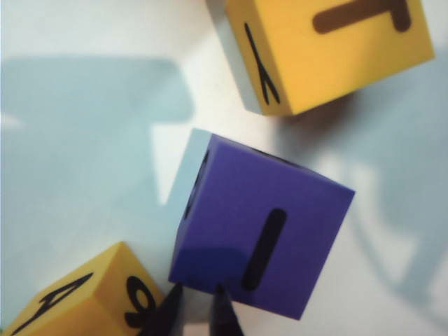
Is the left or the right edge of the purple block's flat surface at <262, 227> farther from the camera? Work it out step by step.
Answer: Normal (right, down, forward): x=0.08, y=0.16, z=-0.98
Result: Right.
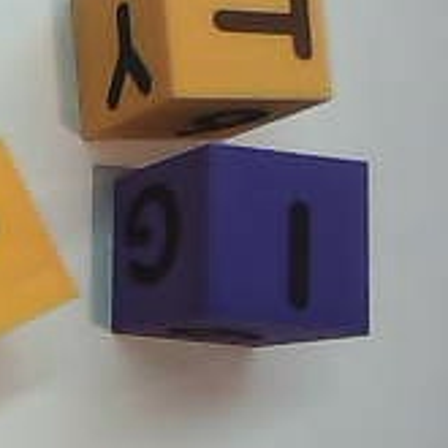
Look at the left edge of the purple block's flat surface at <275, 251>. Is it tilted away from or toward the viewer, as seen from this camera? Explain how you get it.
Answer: Normal (right, down, forward): x=0.56, y=-0.17, z=-0.81
Result: Toward.
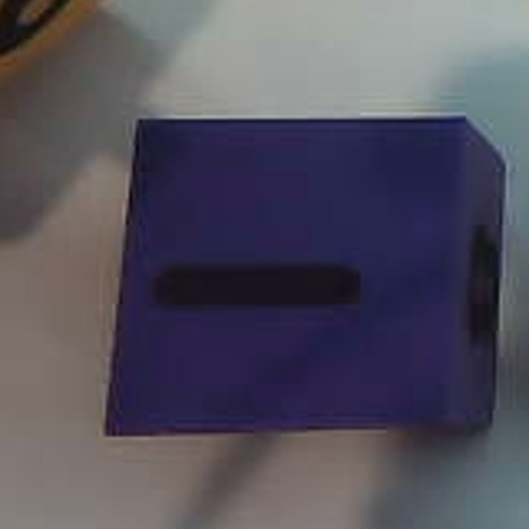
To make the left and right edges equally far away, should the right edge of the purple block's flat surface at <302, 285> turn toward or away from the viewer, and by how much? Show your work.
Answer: Normal (right, down, forward): x=-0.26, y=-0.11, z=-0.96
Result: Turn it away from the viewer by 14°.
